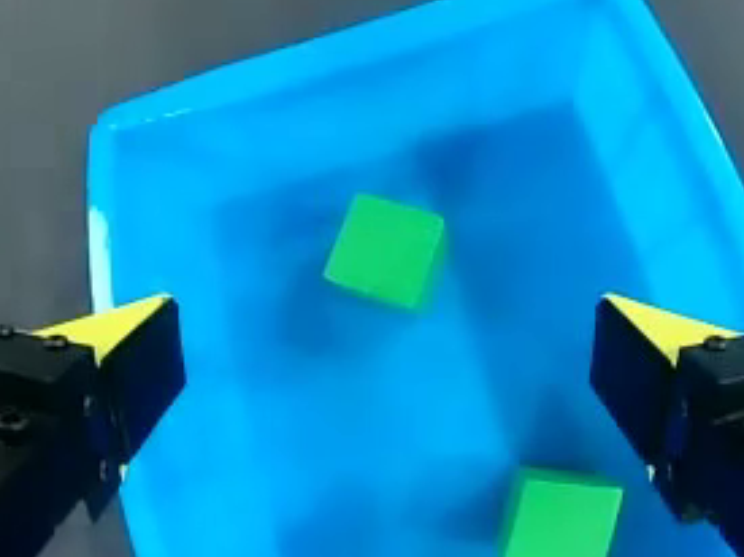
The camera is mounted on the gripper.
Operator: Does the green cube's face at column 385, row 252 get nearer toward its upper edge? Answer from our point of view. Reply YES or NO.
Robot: NO
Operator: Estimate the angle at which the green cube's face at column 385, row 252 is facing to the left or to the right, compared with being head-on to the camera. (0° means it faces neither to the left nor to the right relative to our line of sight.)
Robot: Left by 9°
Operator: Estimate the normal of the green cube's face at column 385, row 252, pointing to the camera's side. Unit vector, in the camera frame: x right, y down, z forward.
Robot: [-0.18, -0.18, -0.97]
